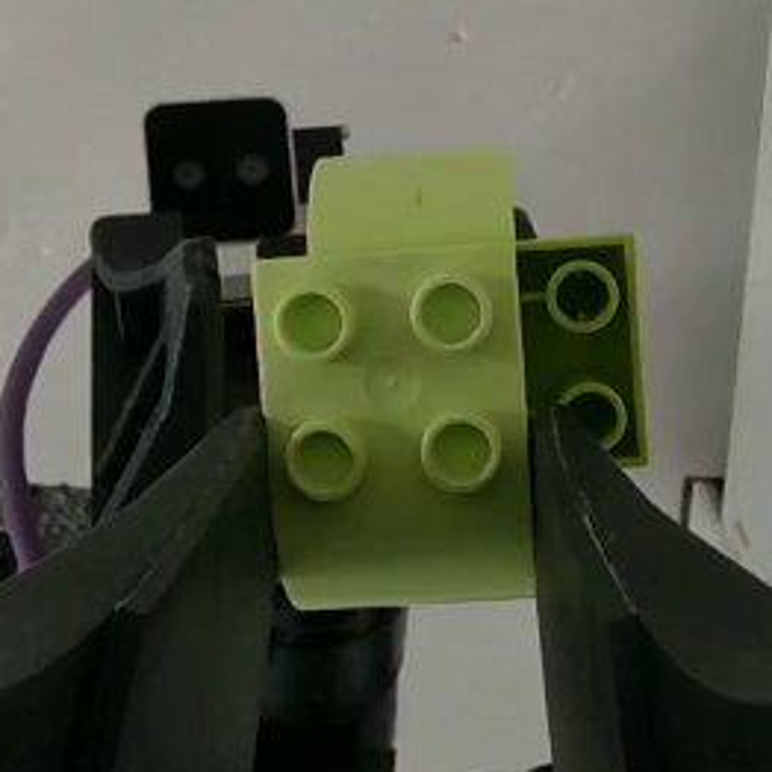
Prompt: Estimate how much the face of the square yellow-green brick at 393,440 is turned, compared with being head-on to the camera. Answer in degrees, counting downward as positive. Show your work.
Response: Normal (right, down, forward): x=-0.10, y=0.07, z=-0.99
Result: 7

